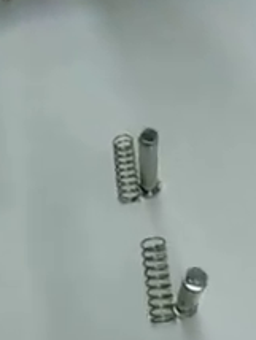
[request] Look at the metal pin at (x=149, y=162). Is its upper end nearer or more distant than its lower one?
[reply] Nearer.
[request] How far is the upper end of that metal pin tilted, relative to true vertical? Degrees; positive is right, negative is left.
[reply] -2
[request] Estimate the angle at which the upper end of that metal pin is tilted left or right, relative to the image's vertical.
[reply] Left by 3°.
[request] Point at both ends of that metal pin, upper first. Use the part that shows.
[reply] (x=147, y=129) and (x=150, y=196)
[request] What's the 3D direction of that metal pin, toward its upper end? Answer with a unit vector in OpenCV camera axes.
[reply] [-0.09, -0.57, -0.82]
